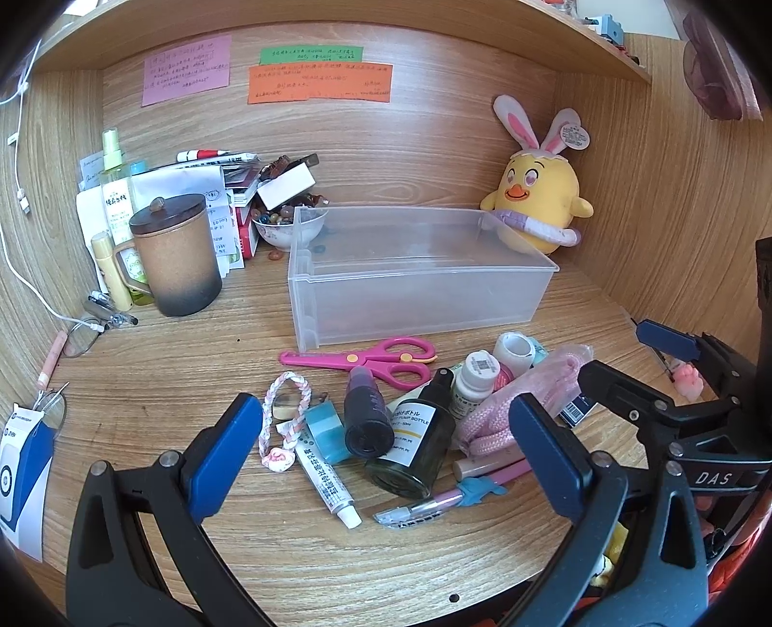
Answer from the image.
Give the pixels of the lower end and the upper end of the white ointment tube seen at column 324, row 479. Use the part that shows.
column 356, row 526 and column 296, row 430

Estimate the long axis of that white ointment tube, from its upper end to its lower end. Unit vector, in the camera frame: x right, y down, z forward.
x=0.57, y=0.51, z=-0.65

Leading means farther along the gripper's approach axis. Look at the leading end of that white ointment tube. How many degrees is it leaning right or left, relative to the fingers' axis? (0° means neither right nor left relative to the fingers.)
left by 36 degrees

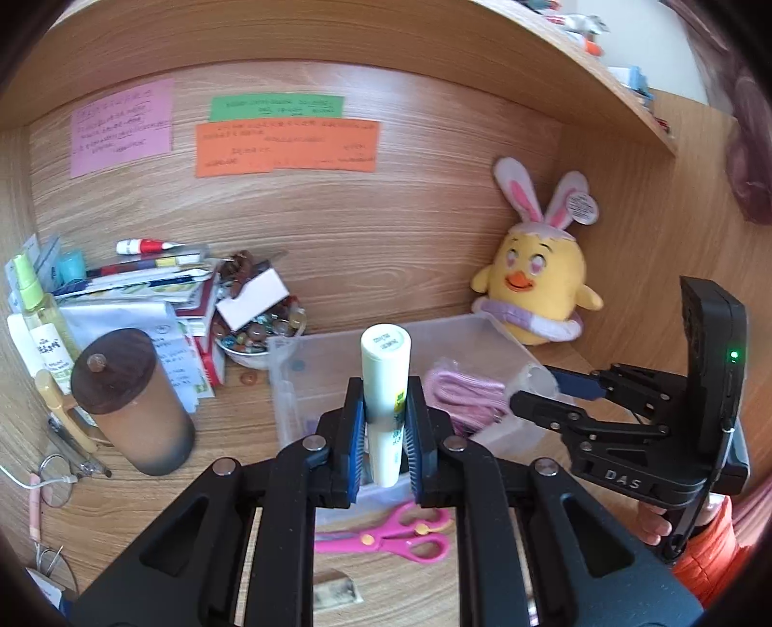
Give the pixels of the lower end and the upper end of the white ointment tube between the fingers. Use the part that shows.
column 387, row 486 and column 385, row 324

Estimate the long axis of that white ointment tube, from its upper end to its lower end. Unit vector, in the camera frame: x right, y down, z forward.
x=0.01, y=0.85, z=0.53

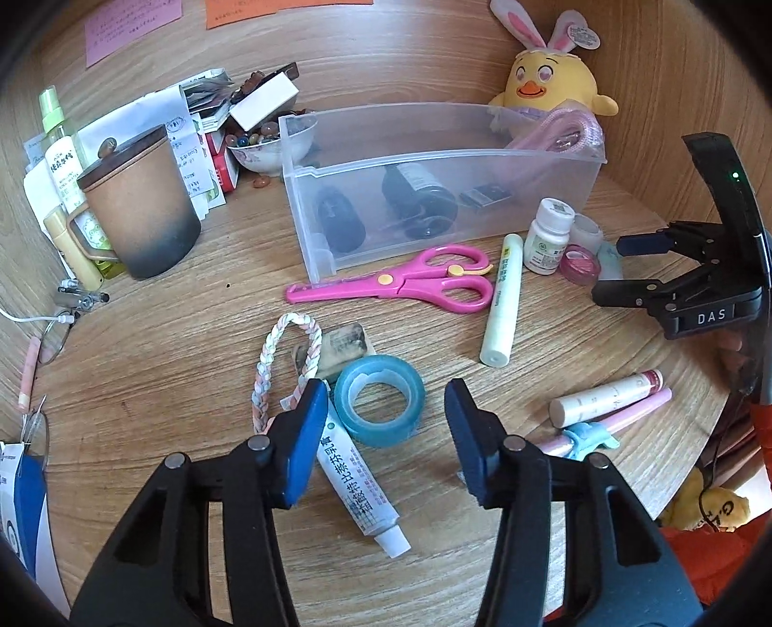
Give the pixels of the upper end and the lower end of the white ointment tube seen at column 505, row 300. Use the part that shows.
column 513, row 233 and column 492, row 367

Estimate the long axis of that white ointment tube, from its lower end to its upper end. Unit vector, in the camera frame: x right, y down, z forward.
x=0.38, y=-0.72, z=0.58

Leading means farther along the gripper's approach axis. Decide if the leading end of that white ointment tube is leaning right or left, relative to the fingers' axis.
right

